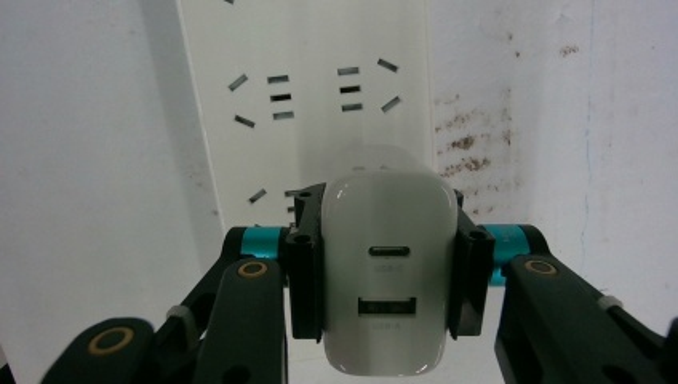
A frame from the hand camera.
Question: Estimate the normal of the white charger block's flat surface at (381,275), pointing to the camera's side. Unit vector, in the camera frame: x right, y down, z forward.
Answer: (-0.01, 0.23, -0.97)

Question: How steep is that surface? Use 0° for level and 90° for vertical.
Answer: 3°

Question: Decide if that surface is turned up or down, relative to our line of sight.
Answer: down

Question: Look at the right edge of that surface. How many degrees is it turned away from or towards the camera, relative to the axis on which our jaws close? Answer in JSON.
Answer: {"direction": "towards", "degrees": 1}

